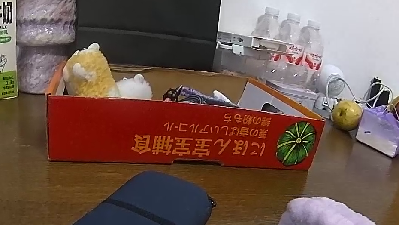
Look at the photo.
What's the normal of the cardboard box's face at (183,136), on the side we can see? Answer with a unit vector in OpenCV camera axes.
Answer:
(0.30, 0.35, -0.89)
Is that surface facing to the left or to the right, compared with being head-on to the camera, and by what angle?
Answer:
Right by 16°.
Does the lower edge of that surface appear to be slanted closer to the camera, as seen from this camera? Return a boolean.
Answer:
False
